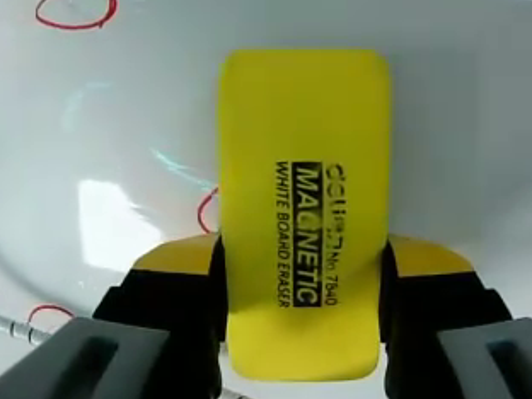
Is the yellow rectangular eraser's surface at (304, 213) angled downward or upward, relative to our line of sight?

Down

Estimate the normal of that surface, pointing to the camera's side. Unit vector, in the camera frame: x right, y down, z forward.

(-0.11, 0.22, -0.97)

